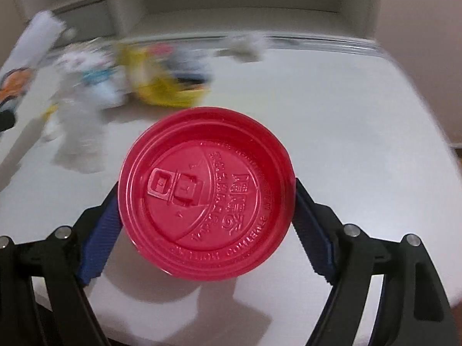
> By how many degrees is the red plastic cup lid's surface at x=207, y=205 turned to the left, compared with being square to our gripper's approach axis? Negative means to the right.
-2
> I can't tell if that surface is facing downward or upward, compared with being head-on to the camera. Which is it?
Upward.
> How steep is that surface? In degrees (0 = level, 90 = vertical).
17 degrees.
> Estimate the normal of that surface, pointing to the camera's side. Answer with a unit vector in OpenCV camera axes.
x=0.12, y=-0.30, z=-0.95
